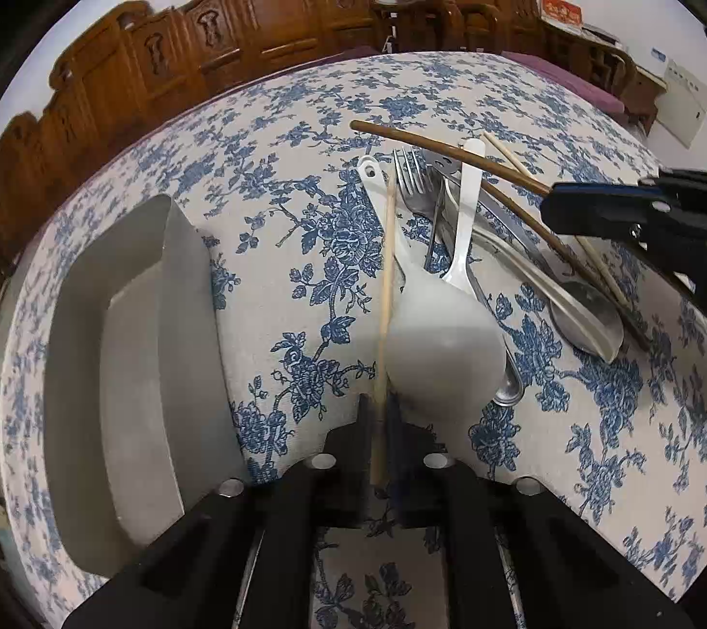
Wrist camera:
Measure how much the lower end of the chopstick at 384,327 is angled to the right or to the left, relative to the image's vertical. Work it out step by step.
Ends: lower 375,486; upper 392,168
Result: To the left by 3°

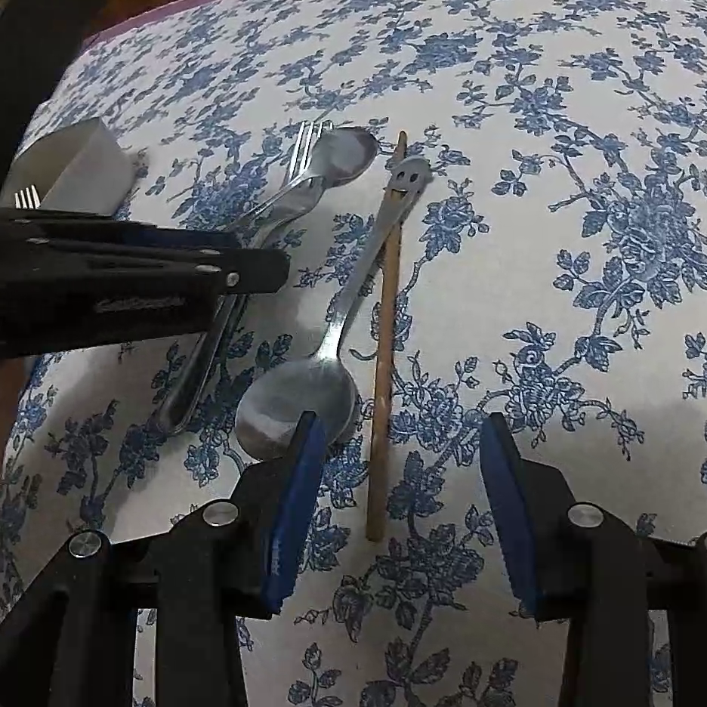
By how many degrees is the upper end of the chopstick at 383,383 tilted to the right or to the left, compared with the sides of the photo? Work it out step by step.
Ends: upper 394,224; lower 373,541
Result: To the right by 4°

